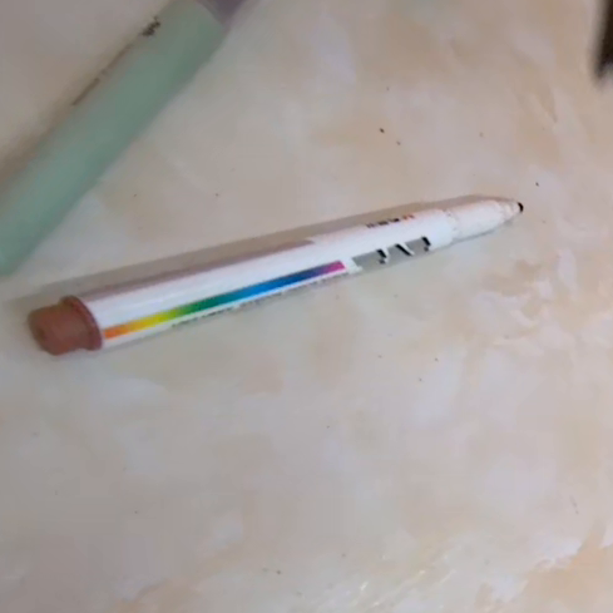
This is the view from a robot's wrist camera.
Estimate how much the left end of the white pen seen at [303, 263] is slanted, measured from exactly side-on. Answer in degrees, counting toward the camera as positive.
35
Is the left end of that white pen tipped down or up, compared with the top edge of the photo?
down
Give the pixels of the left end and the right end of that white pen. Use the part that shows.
[35, 340] and [520, 201]
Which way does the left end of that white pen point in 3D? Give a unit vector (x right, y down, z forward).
x=-0.78, y=0.32, z=-0.53
